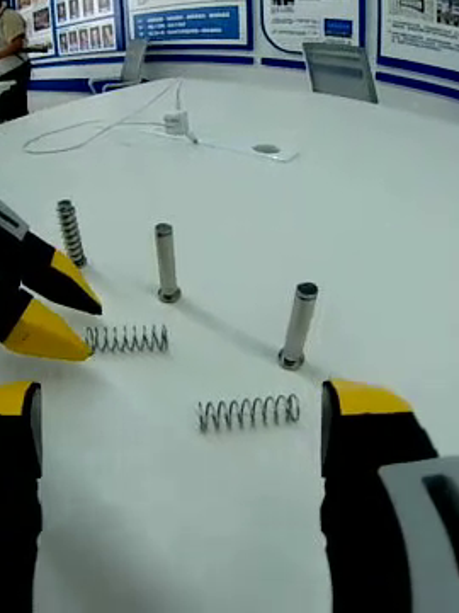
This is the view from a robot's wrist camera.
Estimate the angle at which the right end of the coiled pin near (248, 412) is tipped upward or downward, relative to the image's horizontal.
Up by 6°.
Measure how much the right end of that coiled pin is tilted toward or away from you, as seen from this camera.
Away by 10°.
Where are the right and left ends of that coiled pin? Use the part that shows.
(298, 406) and (198, 416)
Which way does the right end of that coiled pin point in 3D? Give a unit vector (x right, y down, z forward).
(0.99, -0.05, 0.14)
